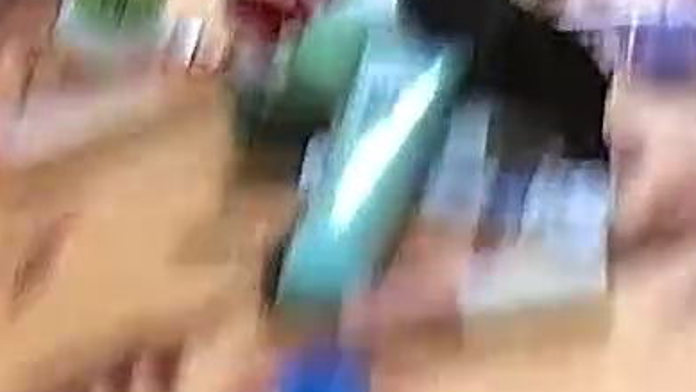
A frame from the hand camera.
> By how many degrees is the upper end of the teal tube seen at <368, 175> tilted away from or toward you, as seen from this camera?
away from me by 38 degrees
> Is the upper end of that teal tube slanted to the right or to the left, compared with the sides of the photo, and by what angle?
to the right by 23 degrees
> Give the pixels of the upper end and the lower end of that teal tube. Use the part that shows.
<429, 34> and <310, 319>
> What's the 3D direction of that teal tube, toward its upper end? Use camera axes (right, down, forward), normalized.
(0.31, -0.75, 0.59)
